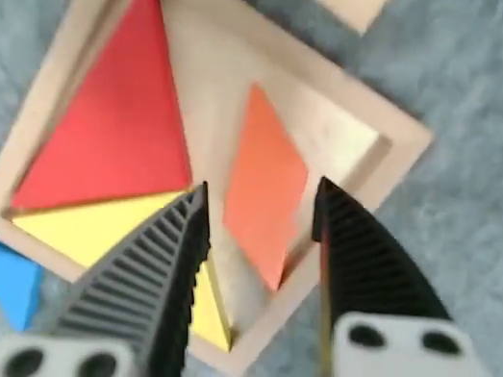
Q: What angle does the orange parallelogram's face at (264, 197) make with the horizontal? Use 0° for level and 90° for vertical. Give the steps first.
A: Normal (right, down, forward): (-0.10, 0.37, -0.92)
Up: (-0.06, 0.38, -0.92)
Result: 2 degrees
